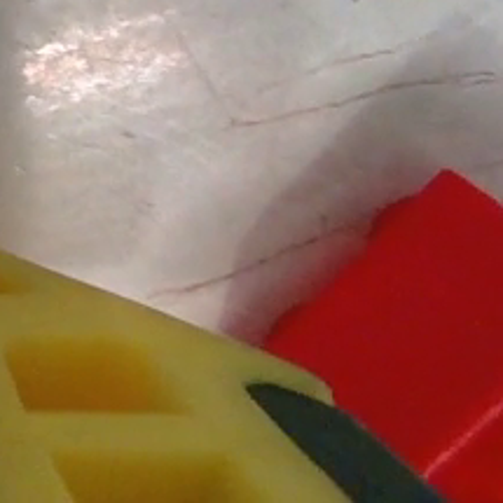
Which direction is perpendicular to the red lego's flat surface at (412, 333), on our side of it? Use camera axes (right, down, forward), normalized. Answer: [-0.64, -0.41, -0.65]
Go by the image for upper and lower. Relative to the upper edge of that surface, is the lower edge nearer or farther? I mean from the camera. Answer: Nearer.
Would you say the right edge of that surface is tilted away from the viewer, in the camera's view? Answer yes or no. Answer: No.
